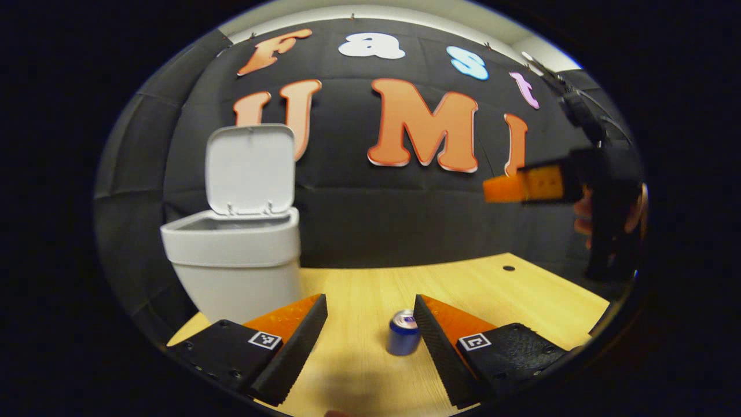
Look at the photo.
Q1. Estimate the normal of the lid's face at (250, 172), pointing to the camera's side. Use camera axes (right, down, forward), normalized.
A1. (0.38, 0.25, -0.89)

